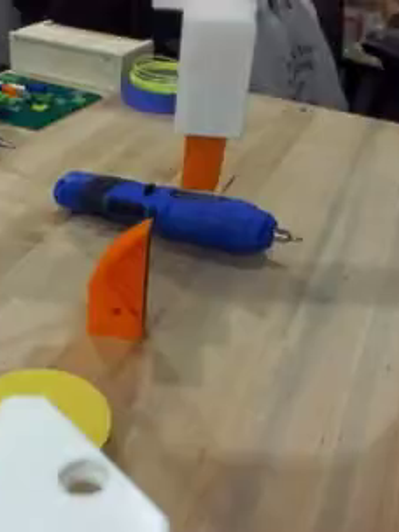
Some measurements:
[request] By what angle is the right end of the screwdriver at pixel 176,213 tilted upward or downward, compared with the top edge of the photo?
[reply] downward by 14°
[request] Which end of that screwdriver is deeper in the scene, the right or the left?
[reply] the left end
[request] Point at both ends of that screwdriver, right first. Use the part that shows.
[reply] 295,242 and 55,183
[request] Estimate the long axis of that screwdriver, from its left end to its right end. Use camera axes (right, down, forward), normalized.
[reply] [0.94, 0.25, -0.24]
